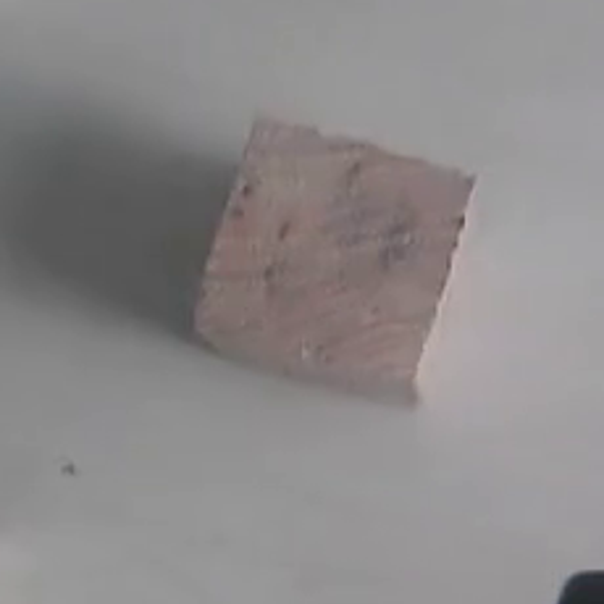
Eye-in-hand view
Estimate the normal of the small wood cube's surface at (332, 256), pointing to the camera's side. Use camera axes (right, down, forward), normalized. (-0.12, -0.23, -0.97)
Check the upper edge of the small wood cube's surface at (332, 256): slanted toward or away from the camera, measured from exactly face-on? away
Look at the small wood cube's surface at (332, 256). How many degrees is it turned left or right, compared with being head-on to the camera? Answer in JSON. {"direction": "left", "degrees": 6}
